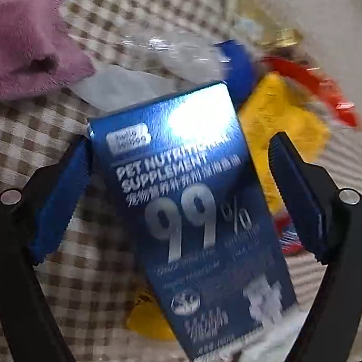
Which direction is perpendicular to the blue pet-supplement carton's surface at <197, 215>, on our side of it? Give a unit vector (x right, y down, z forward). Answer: [0.28, 0.11, -0.95]
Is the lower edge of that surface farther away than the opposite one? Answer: yes
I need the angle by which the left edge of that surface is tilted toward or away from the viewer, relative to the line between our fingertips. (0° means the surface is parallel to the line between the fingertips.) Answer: toward by 15 deg
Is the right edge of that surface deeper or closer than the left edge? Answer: deeper
